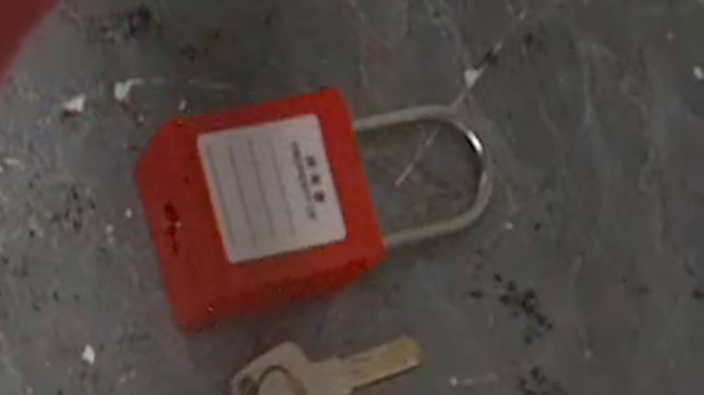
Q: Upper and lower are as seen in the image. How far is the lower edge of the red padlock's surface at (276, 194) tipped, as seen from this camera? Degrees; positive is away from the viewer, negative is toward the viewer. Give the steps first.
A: Normal (right, down, forward): [0.47, -0.40, -0.79]
Result: -27
